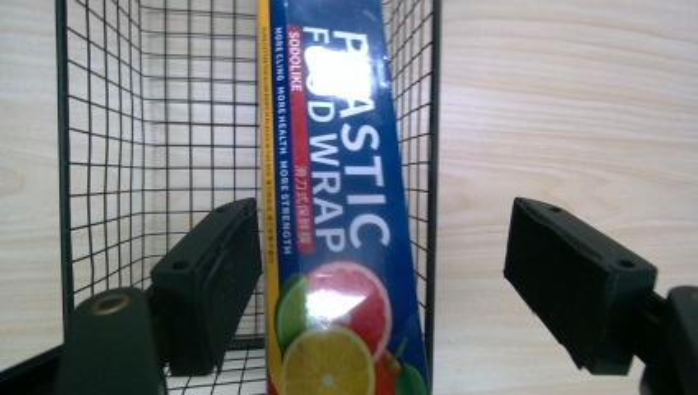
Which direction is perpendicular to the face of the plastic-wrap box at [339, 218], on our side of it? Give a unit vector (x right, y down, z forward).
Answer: x=0.22, y=-0.23, z=-0.95
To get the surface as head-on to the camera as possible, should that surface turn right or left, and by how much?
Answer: Turn it left by 12 degrees.
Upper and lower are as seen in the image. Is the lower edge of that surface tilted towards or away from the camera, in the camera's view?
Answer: Towards the camera.
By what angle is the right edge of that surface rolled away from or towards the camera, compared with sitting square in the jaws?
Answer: Away from the camera by 13 degrees.
